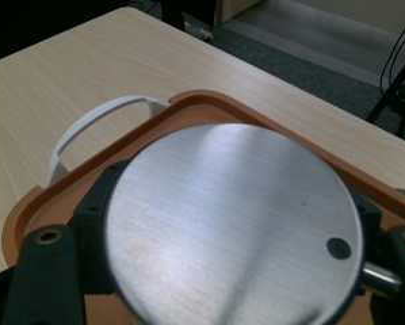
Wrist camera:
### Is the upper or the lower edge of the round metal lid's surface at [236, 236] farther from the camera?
upper

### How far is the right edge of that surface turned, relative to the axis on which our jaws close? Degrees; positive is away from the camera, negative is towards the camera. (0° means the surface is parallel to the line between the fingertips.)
0

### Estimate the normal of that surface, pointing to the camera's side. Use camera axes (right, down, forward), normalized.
[0.05, -0.62, -0.78]

